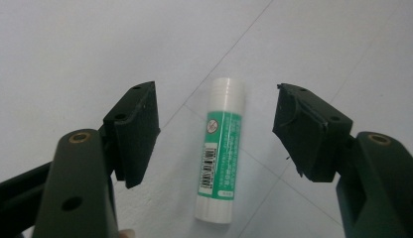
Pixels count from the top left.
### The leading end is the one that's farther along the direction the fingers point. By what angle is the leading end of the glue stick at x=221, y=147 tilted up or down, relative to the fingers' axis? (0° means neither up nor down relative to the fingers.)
up by 59 degrees

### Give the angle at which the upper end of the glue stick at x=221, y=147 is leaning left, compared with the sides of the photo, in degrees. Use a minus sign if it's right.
-6

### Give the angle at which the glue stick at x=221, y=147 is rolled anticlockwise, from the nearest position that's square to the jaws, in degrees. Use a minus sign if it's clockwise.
-8

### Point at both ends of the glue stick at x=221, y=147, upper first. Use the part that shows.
x=228, y=78 and x=213, y=222

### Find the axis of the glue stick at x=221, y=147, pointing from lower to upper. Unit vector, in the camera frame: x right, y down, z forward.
x=0.12, y=-0.96, z=0.24

